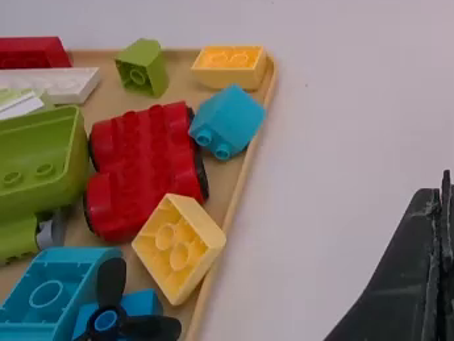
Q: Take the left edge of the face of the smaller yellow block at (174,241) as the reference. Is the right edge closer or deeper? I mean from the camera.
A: closer
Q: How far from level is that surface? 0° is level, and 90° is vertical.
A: 26°
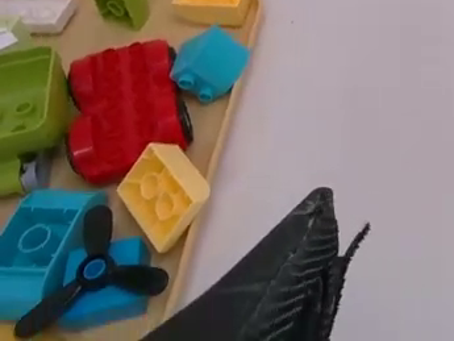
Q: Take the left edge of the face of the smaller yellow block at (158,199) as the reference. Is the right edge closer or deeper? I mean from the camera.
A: closer
